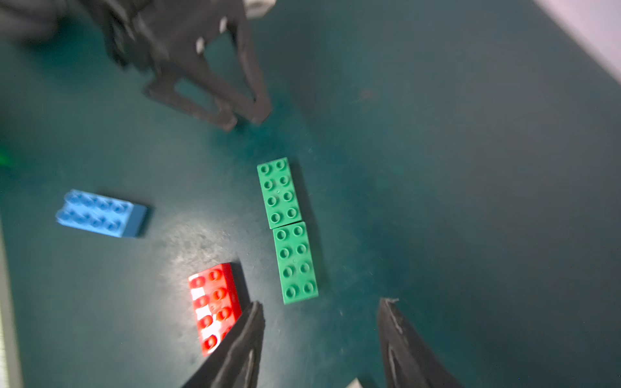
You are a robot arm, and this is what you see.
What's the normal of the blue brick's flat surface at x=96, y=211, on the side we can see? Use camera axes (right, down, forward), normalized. (0.01, -0.29, -0.96)
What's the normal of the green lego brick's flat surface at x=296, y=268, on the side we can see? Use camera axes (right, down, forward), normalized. (0.01, -0.28, -0.96)
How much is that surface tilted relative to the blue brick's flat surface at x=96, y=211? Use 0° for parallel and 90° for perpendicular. 1°.
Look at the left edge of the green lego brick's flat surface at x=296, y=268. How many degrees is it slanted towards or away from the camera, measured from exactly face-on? Away from the camera by 3°.
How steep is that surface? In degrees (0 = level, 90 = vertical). 1°.
